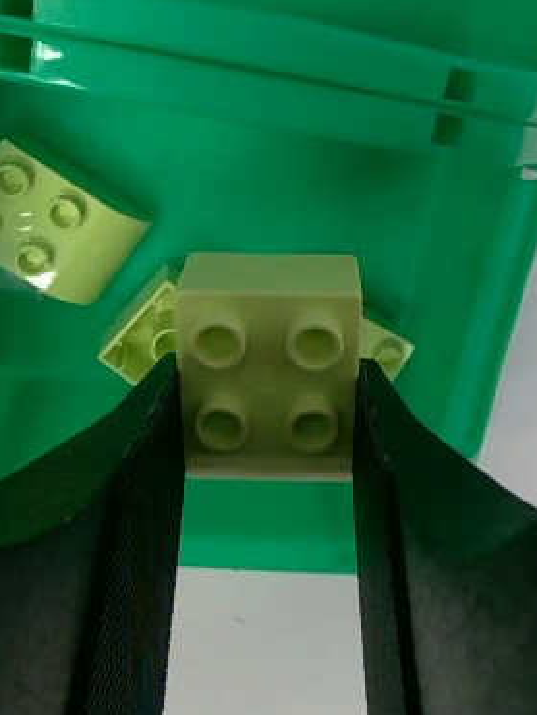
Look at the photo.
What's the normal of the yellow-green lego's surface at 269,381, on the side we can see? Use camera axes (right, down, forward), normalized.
x=0.00, y=0.41, z=-0.91
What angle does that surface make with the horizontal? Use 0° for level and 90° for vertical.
8 deg
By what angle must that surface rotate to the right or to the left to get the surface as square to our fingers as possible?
Turn it to the left by 4 deg
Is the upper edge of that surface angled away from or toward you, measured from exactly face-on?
Toward me
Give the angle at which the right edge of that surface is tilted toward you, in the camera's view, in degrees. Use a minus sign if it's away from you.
0
